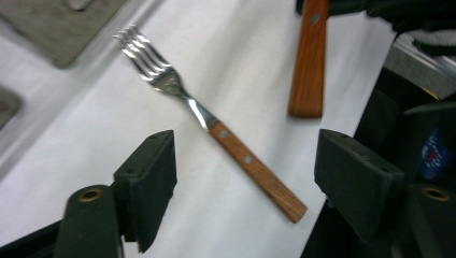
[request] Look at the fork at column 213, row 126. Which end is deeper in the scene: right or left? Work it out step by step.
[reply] Ends: left column 119, row 31; right column 303, row 215
Axis, right to left (right, down, forward): [-0.70, -0.70, 0.15]
Result: left
